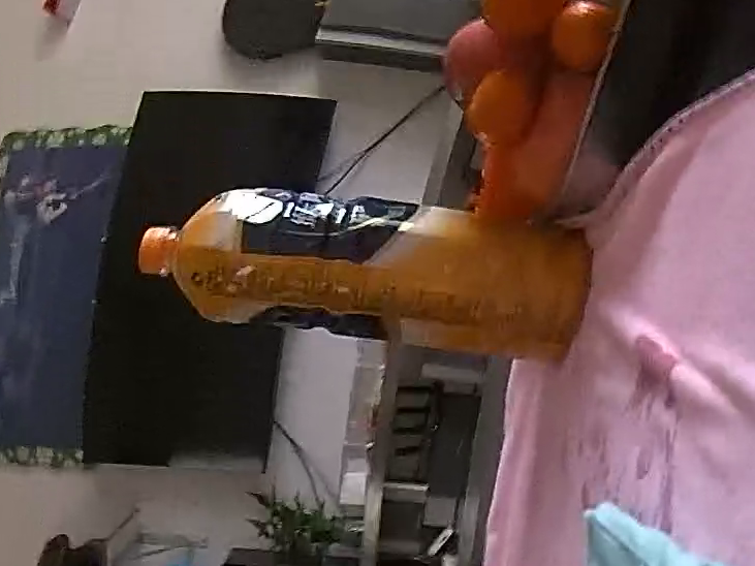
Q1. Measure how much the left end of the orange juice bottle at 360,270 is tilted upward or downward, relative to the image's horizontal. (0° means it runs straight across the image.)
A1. Upward by 8°.

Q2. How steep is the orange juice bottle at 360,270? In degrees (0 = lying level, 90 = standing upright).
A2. 89°.

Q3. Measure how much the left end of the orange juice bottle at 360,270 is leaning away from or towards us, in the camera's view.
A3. Away from us by 5°.

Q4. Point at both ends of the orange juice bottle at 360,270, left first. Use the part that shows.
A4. 139,247 and 582,312

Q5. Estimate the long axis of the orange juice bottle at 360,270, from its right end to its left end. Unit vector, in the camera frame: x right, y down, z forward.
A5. (-0.98, -0.19, 0.05)

